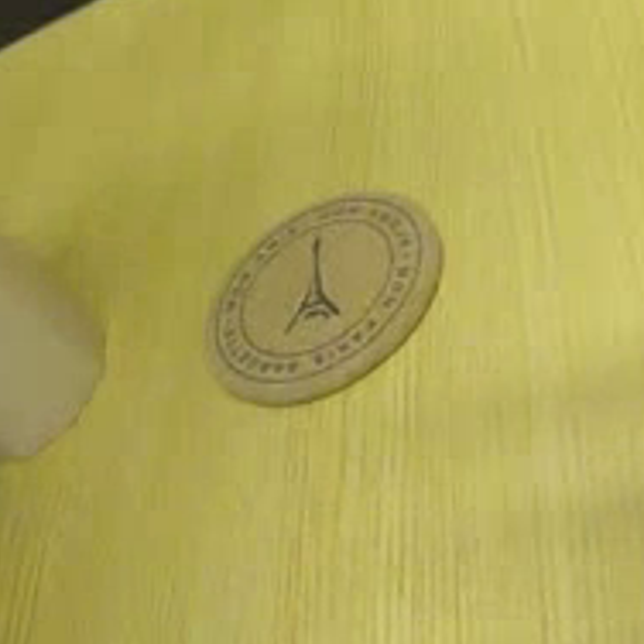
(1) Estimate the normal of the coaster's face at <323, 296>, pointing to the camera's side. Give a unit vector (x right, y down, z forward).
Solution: (-0.54, -0.56, -0.63)
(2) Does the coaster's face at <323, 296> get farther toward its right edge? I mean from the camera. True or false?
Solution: False.
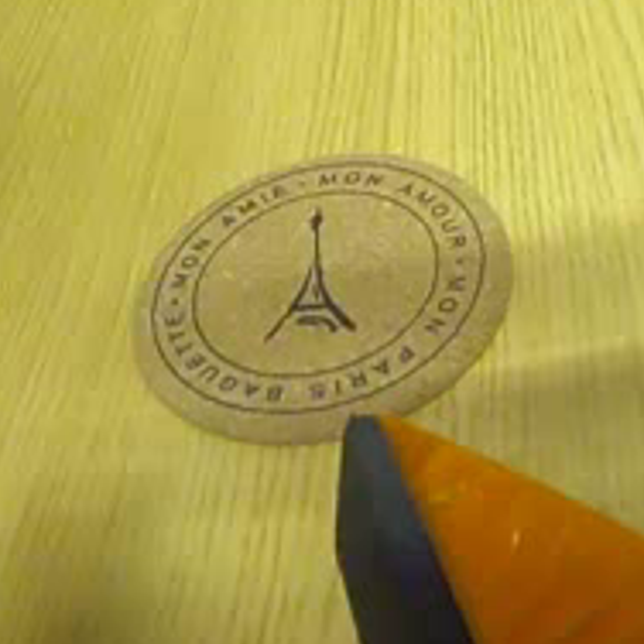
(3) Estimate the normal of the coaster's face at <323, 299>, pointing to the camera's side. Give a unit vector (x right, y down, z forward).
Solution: (-0.31, -0.55, -0.77)
